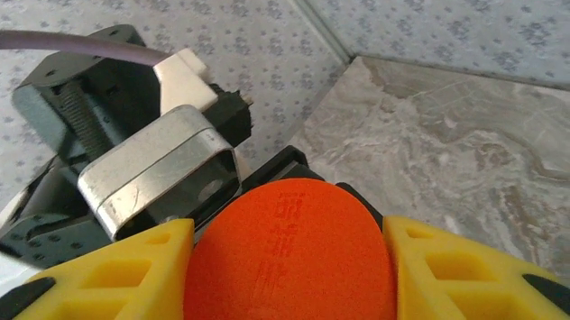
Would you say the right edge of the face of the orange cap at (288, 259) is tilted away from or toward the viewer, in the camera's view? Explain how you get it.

Normal (right, down, forward): x=-0.19, y=-0.64, z=-0.74
Result: Toward the viewer.

